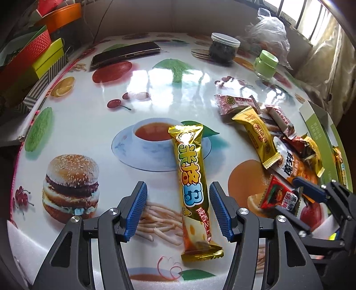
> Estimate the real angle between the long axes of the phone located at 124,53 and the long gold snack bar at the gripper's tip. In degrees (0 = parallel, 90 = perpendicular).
71 deg
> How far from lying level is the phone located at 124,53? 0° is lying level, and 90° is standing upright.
1 deg
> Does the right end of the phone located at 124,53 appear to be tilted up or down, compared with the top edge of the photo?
up
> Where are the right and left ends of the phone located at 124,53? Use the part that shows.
160,46 and 89,65
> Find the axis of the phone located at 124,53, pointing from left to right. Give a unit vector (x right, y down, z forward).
(0.91, -0.33, 0.26)
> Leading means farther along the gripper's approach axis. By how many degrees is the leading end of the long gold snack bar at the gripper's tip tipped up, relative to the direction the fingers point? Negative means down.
54
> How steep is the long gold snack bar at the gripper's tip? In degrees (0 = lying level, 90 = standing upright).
6 deg
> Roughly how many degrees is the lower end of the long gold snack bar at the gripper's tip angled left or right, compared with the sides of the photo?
right by 6 deg
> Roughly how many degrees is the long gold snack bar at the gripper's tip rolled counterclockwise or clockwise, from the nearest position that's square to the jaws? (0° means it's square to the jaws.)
counterclockwise by 6 deg
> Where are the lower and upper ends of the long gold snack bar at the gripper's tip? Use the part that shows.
199,260 and 185,124
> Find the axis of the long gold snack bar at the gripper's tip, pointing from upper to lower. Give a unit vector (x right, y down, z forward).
(0.08, 0.92, -0.39)
